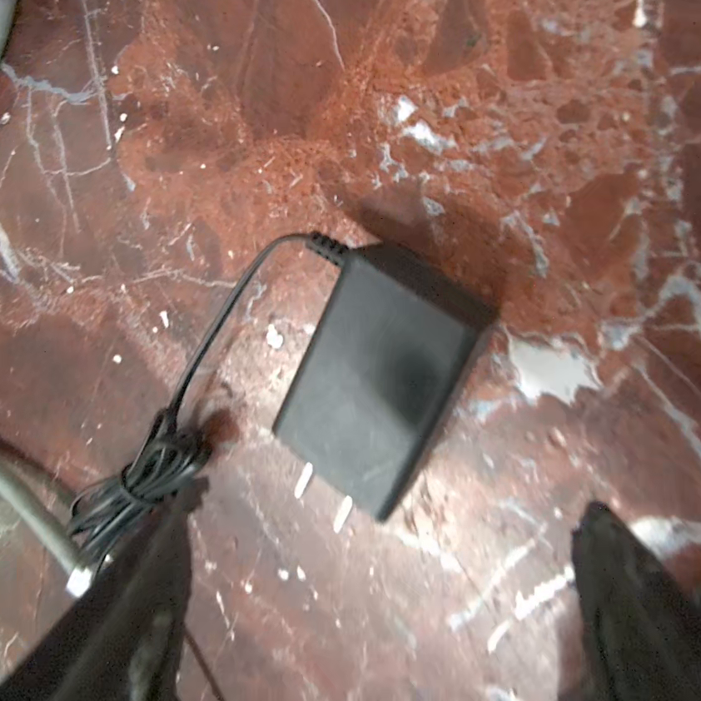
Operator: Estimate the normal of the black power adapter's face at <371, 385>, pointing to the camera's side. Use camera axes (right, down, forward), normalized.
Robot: (-0.43, 0.24, -0.87)
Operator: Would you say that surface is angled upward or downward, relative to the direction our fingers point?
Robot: Upward
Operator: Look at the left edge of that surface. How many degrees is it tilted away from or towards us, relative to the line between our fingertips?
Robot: 24° away from us
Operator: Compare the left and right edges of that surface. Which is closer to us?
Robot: The right edge
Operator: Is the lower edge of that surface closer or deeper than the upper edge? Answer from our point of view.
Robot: Deeper
